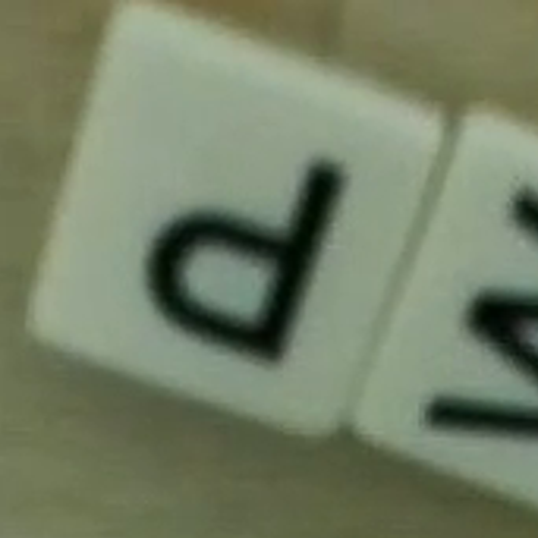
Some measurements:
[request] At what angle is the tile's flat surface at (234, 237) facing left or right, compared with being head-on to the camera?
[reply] 3 degrees left
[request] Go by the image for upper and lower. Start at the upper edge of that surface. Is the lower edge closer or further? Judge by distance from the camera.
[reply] further
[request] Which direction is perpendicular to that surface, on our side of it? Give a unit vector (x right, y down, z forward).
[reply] (-0.04, 0.27, -0.96)
